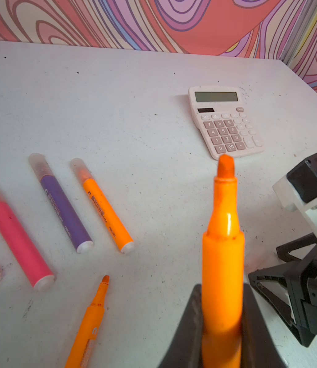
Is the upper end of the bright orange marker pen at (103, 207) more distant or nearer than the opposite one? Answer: More distant
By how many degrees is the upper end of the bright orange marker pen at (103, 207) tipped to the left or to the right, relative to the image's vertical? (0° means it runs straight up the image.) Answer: 31° left
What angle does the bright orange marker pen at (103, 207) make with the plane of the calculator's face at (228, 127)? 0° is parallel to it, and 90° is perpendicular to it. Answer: 8°
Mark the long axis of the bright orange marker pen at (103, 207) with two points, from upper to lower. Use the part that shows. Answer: (73, 158) and (130, 251)
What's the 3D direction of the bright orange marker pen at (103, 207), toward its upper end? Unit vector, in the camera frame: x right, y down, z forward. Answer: [-0.54, -0.70, 0.48]
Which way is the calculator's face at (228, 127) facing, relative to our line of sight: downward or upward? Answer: Up
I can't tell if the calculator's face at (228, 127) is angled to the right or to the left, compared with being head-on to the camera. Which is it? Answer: Right
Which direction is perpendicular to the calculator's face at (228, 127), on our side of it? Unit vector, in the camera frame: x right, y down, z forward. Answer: [0.11, -0.48, -0.87]
